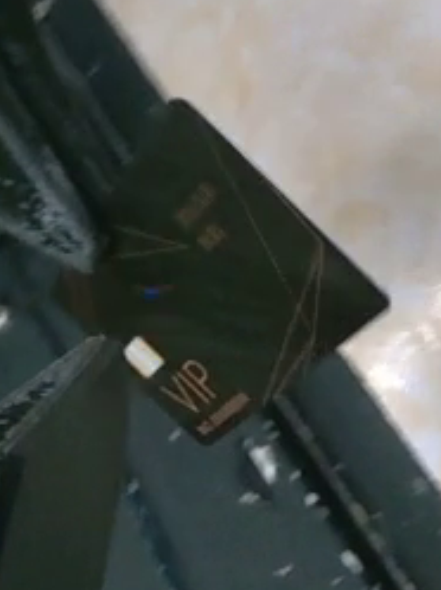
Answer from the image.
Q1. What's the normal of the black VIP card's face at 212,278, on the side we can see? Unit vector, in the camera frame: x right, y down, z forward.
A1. x=-0.58, y=0.55, z=-0.60

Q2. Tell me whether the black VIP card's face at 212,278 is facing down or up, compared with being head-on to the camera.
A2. down

